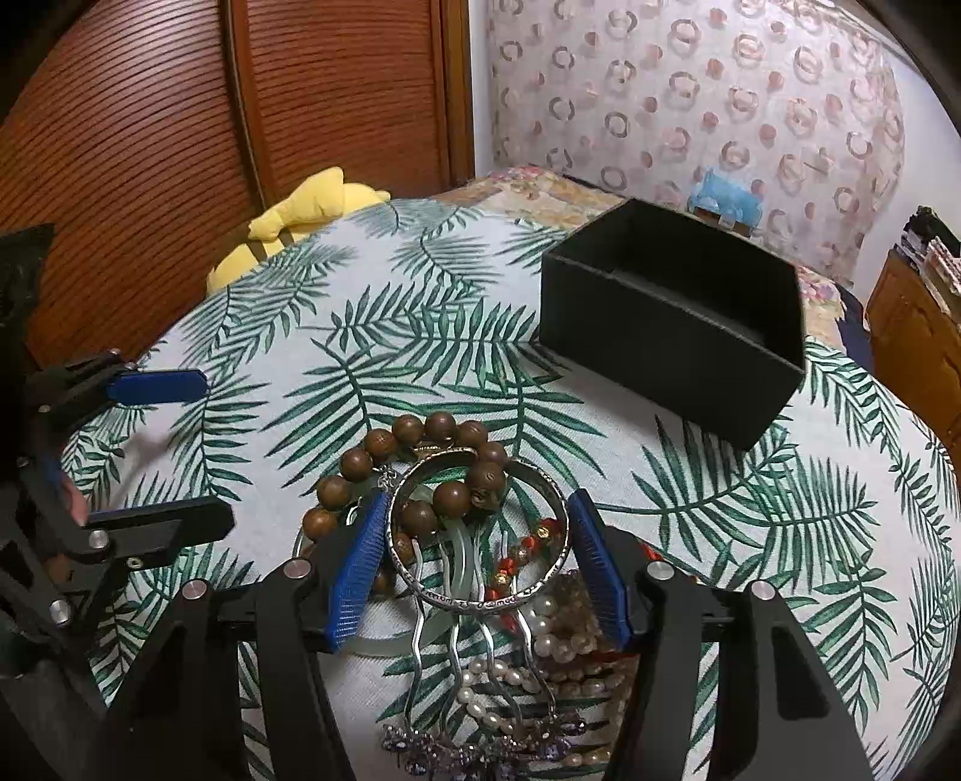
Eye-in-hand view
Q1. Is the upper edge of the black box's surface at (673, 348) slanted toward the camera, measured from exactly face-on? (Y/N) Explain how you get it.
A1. Normal (right, down, forward): x=-0.63, y=0.62, z=-0.47
Result: Y

